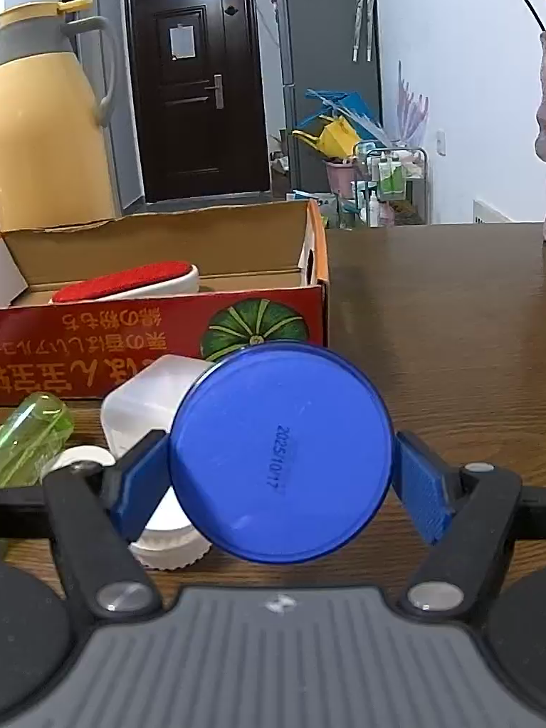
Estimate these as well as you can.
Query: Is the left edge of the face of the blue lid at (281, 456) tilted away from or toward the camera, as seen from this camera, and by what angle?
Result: 3 deg away from the camera
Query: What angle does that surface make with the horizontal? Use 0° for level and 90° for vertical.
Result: 43 deg
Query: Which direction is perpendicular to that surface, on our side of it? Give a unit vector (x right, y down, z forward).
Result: [-0.07, -0.30, -0.95]
